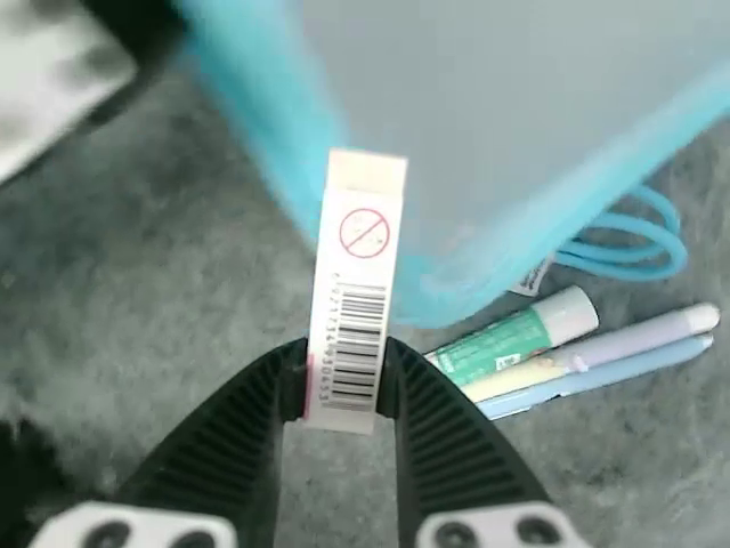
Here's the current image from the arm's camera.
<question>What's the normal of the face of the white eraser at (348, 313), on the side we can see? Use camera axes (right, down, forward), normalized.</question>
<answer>x=0.00, y=0.24, z=-0.97</answer>
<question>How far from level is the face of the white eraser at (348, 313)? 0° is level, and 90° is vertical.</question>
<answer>3 degrees</answer>
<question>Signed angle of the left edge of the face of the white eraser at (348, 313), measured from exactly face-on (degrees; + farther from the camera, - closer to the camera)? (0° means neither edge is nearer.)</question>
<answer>2</answer>
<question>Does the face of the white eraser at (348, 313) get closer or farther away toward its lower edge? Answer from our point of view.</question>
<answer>Farther away</answer>
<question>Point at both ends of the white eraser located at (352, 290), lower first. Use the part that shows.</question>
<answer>(331, 430) and (372, 153)</answer>
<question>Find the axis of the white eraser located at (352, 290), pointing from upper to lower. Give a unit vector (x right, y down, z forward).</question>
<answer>x=-0.15, y=0.96, z=0.23</answer>
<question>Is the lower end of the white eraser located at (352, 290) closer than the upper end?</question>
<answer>No</answer>
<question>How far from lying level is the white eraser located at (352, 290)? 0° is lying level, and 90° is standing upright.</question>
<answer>3 degrees</answer>
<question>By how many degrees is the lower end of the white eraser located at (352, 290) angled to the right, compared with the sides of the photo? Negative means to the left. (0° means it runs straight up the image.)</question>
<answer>-8</answer>
